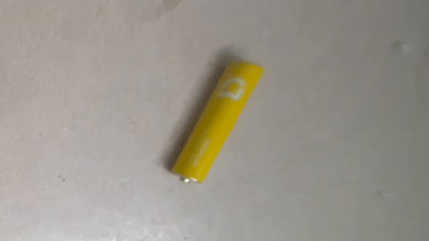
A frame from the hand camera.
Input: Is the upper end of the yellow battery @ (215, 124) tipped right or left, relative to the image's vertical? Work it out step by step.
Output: Ends: upper (248, 63); lower (184, 180)
Result: right
